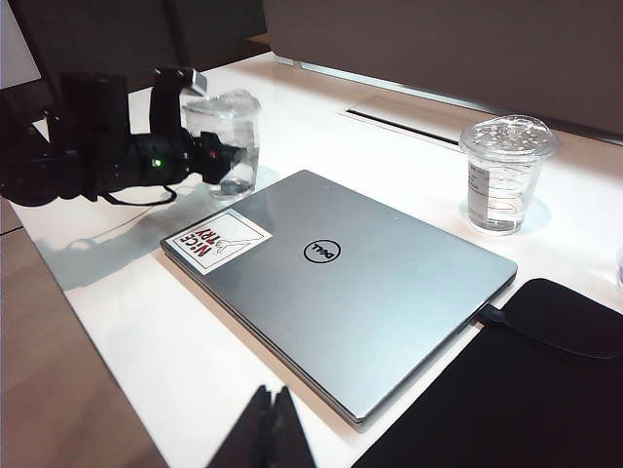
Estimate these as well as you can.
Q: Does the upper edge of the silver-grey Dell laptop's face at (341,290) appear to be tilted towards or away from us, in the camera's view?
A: Away.
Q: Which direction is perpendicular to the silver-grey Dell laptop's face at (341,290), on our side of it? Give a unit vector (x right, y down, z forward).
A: x=-0.09, y=-0.80, z=-0.59
